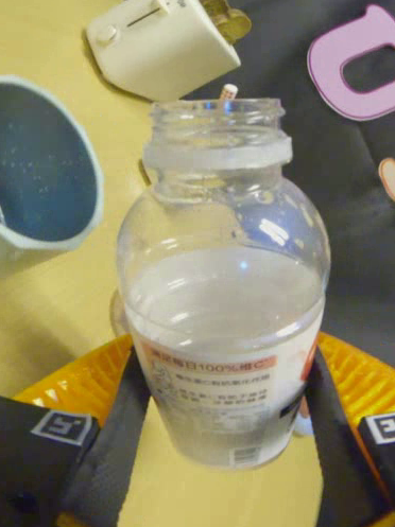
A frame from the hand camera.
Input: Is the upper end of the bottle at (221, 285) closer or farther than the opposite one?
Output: Closer.
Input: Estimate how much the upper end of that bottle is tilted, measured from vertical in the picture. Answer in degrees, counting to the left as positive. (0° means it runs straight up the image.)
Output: 0
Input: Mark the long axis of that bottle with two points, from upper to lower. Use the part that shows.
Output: (222, 98) and (225, 468)
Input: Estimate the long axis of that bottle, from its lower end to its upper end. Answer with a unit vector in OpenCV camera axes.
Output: [-0.01, -0.97, -0.26]
